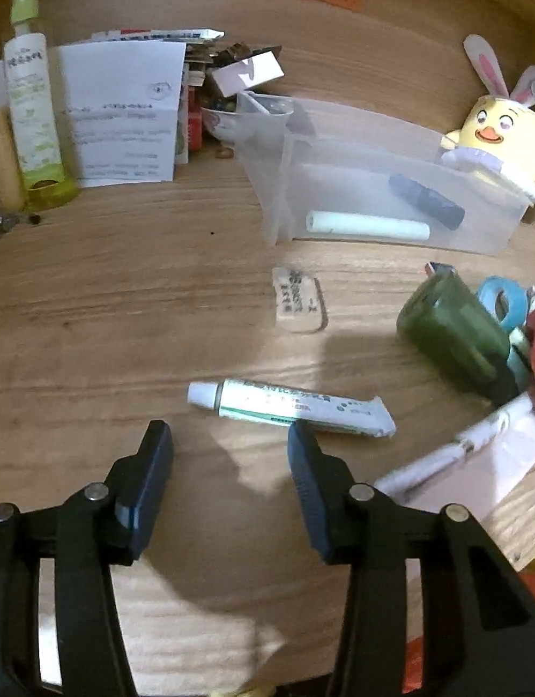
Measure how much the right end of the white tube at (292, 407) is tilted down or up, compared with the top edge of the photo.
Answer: down by 9°
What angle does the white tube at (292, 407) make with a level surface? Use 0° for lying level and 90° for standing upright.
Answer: 1°
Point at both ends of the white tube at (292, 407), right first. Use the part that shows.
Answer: (397, 421) and (188, 390)
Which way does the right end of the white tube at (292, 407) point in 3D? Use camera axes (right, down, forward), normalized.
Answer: (0.99, 0.16, 0.03)
